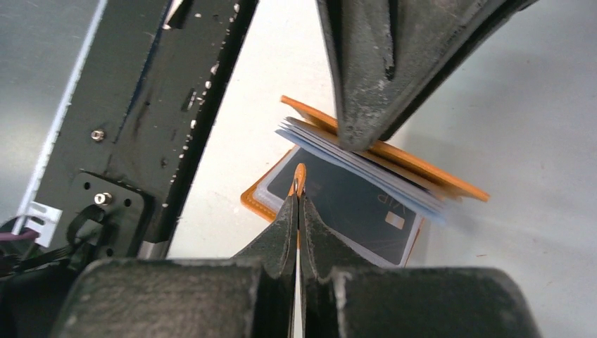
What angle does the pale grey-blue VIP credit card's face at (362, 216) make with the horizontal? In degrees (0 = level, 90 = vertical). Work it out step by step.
Normal (right, down, forward): [-0.04, -0.41, -0.91]
Up: [-0.17, -0.10, -0.98]
Result: 19°.
